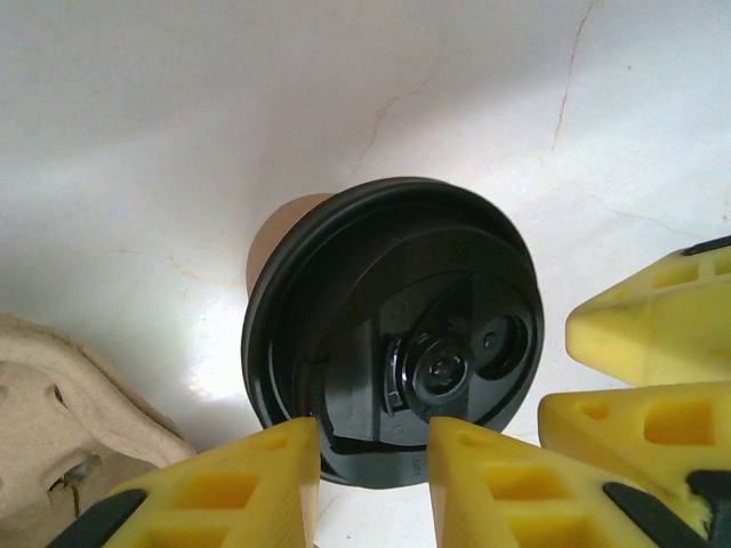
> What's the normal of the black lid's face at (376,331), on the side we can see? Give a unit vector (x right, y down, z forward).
(0.42, 0.25, -0.87)
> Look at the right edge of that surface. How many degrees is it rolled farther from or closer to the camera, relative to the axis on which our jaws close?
26° farther from the camera
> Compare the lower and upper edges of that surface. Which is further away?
The lower edge
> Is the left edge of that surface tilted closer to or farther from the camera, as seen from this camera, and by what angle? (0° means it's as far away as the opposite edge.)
28° closer to the camera
